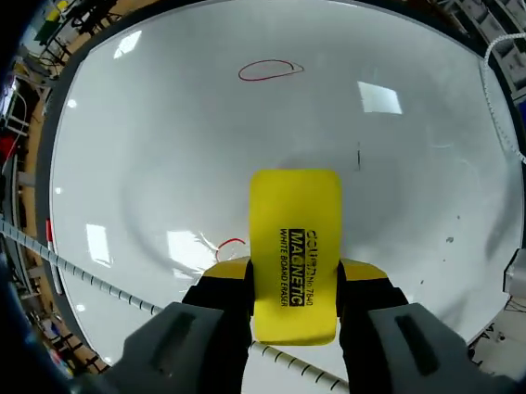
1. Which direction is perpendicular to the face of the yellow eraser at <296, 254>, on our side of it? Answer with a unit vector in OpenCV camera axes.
[-0.14, -0.09, -0.99]
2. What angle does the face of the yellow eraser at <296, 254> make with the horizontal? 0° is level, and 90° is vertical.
6 degrees
